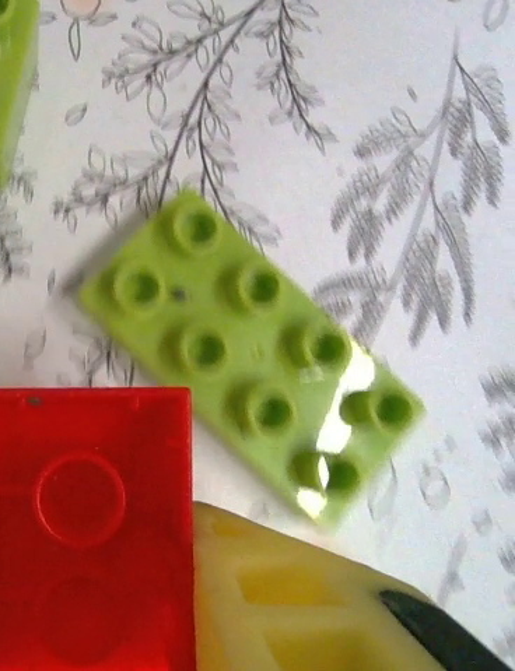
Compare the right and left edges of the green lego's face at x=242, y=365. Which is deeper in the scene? the right edge
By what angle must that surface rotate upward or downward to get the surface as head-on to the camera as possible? turn it downward by 3°
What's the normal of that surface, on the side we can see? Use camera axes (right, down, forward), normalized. (0.37, -0.10, -0.92)
